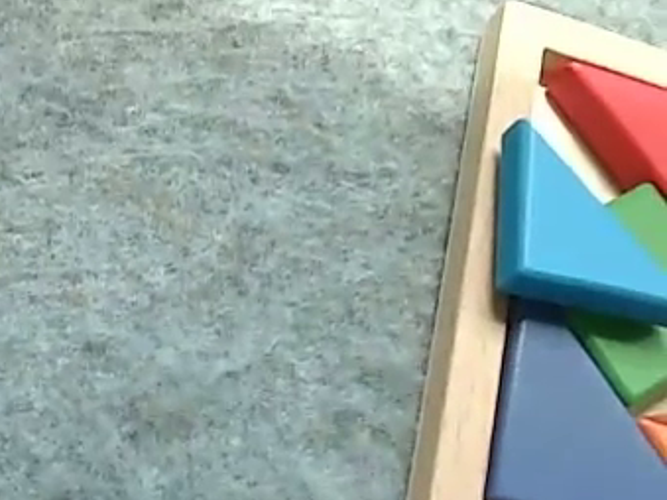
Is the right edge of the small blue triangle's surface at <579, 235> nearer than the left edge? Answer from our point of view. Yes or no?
No.
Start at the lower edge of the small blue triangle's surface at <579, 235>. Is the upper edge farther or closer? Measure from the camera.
Farther.
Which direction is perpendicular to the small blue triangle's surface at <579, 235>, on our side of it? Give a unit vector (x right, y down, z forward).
(0.38, -0.46, -0.80)
